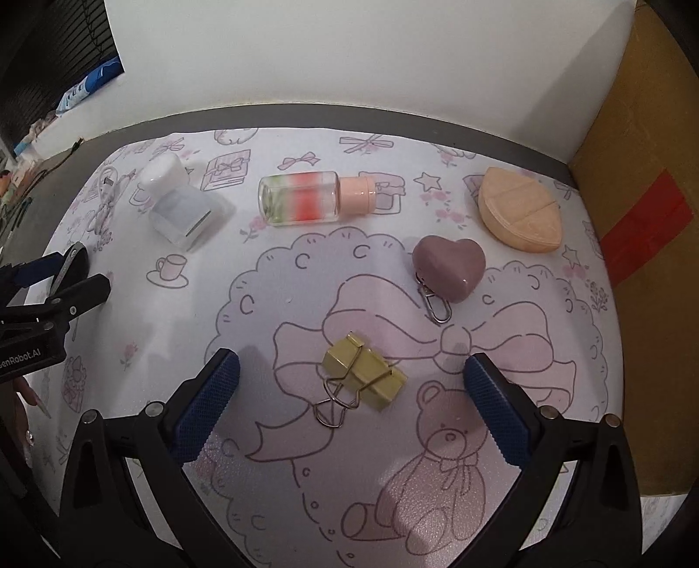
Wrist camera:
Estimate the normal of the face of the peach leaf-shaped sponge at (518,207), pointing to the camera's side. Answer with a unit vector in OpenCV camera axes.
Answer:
x=-0.01, y=-0.42, z=-0.91
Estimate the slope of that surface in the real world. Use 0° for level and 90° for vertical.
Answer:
1 degree
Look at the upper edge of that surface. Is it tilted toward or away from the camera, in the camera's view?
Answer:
away from the camera
